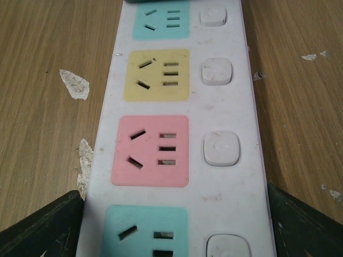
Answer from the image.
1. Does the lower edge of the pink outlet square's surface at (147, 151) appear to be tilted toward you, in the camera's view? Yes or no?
Yes.
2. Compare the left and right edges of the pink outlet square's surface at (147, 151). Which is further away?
Left.
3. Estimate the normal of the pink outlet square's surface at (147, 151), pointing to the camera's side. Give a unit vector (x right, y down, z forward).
x=-0.09, y=-0.41, z=-0.91
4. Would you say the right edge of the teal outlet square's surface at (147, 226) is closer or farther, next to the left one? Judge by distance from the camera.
Closer.
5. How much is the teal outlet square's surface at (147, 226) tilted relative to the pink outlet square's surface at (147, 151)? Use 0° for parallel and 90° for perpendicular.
0 degrees.
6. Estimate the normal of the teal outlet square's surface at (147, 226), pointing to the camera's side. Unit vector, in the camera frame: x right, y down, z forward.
x=-0.09, y=-0.41, z=-0.91
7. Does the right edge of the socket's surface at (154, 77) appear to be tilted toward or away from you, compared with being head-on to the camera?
Toward.
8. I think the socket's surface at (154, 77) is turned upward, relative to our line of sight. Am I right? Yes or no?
Yes.
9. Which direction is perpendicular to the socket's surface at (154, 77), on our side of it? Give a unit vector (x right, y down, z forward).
x=-0.09, y=-0.40, z=-0.91
